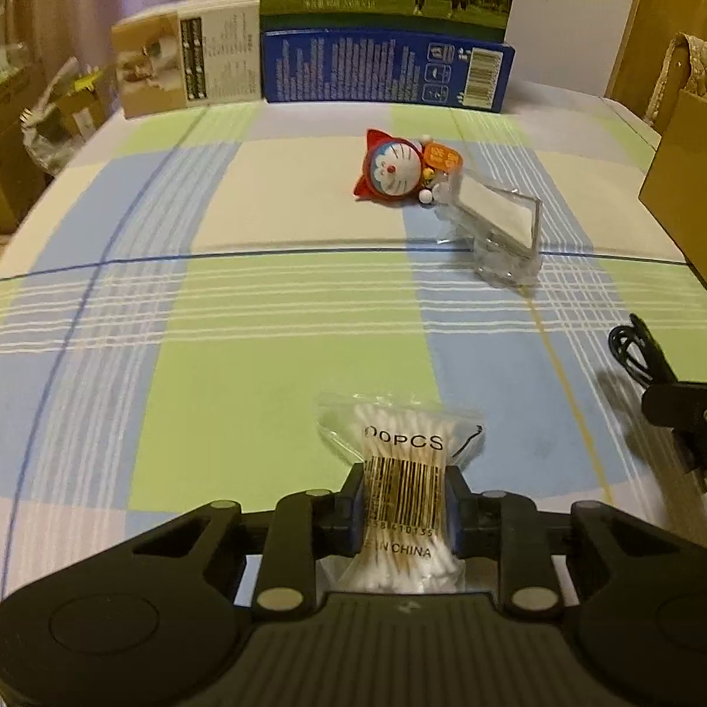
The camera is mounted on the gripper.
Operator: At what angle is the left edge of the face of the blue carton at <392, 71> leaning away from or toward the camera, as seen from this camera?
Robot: Toward by 4 degrees.
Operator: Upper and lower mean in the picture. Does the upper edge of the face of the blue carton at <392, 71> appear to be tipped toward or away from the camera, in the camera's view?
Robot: Toward.
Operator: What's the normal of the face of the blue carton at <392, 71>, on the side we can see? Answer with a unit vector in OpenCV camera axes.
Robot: (0.02, 0.78, -0.62)
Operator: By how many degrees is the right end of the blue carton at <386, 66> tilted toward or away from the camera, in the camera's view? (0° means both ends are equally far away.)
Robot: Away by 5 degrees.
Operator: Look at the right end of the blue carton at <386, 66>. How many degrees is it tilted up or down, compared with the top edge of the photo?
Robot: Down by 4 degrees.
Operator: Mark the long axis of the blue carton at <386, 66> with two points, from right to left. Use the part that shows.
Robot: <510, 82> and <261, 67>
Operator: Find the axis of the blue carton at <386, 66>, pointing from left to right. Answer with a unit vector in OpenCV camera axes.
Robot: (1.00, 0.00, 0.03)
